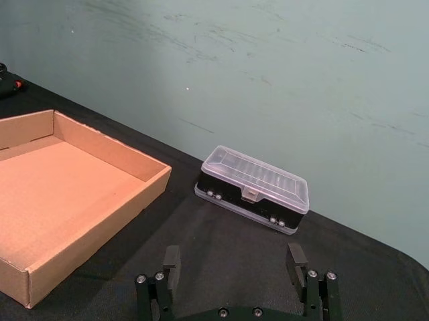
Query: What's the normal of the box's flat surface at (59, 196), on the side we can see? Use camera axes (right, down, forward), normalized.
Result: (0.32, -0.85, -0.42)
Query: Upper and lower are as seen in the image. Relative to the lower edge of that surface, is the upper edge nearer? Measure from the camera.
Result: no
